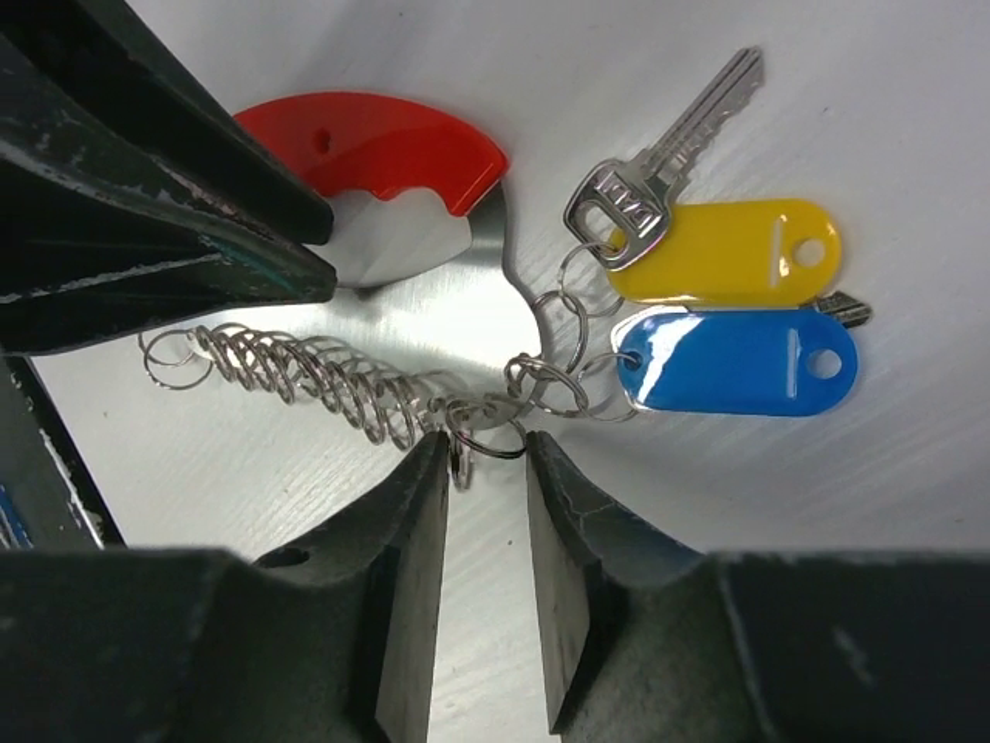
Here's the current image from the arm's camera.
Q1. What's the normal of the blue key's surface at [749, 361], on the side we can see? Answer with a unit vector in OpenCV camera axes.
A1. x=-0.48, y=0.05, z=-0.88

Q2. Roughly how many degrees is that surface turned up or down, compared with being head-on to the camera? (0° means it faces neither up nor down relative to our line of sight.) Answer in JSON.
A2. {"direction": "down", "degrees": 2}

